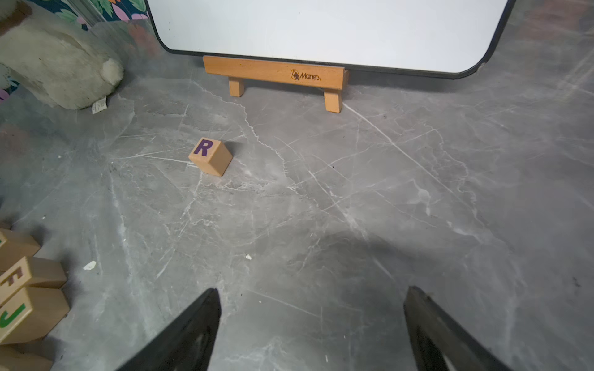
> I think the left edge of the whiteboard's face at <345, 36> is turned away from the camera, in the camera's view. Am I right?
Yes.
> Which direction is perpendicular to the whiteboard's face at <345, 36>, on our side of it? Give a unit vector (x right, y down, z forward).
[-0.39, 0.59, -0.71]
